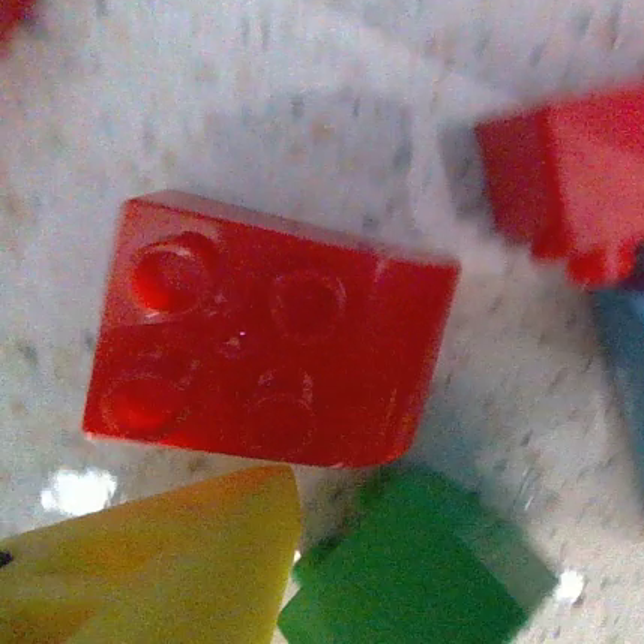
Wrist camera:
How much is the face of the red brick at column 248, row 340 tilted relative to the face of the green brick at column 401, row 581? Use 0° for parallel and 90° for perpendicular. 33°
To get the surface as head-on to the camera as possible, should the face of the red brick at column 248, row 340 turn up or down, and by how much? turn it 16° up
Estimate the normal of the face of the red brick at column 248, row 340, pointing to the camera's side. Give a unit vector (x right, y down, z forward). [-0.01, 0.24, -0.97]
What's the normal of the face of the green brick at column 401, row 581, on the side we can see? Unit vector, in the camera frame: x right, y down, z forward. [-0.35, -0.20, -0.92]
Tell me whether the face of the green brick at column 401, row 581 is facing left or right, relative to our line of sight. left
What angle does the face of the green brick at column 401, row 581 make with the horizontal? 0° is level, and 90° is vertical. 34°
